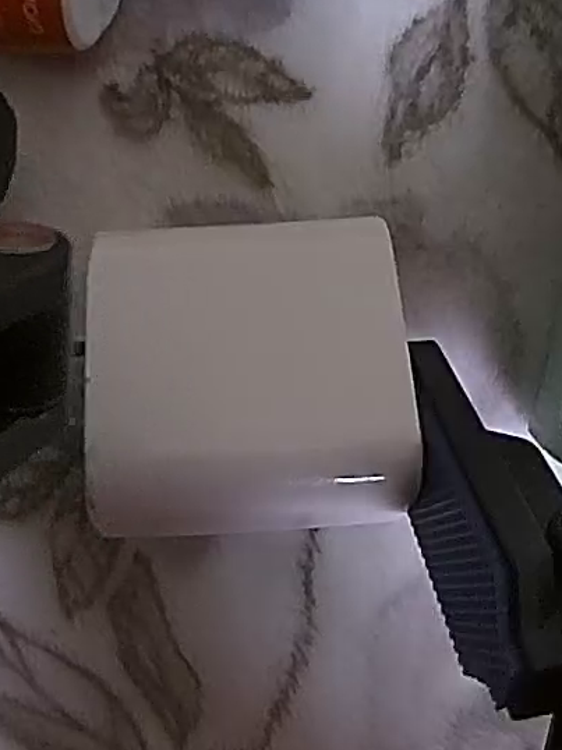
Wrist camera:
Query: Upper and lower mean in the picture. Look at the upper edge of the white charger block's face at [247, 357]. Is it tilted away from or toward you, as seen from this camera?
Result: away from me
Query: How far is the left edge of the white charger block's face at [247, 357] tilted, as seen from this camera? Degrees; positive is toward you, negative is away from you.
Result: 1
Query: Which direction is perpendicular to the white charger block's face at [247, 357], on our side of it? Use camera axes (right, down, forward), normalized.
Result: x=0.05, y=-0.32, z=-0.95
